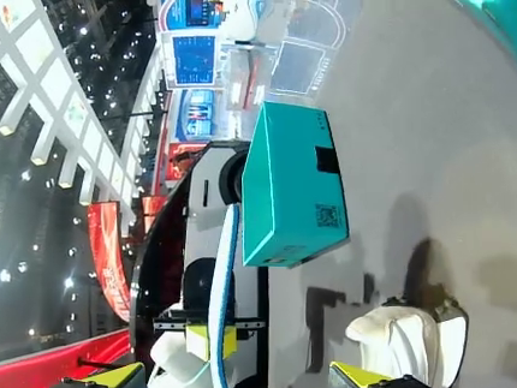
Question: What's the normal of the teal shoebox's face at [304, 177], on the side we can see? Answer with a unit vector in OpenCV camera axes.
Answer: x=0.20, y=-0.41, z=-0.89

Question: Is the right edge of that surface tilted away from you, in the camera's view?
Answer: yes

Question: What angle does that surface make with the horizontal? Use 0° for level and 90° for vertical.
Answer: 89°

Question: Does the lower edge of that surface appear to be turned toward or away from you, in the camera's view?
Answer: toward me

